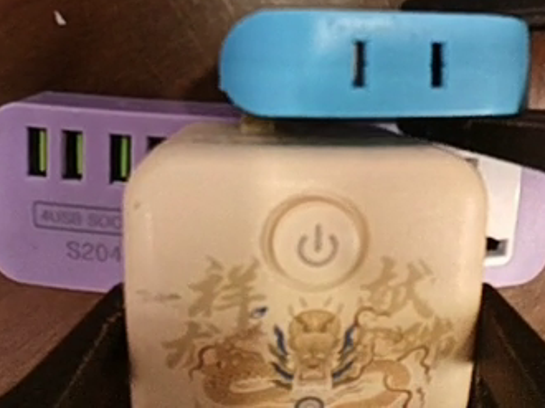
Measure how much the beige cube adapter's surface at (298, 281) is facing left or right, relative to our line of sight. 7° right
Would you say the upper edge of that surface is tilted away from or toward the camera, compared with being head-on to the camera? toward
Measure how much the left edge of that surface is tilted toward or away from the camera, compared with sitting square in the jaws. 6° toward
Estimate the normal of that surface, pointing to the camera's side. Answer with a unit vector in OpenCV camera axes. (0.06, 0.23, -0.97)
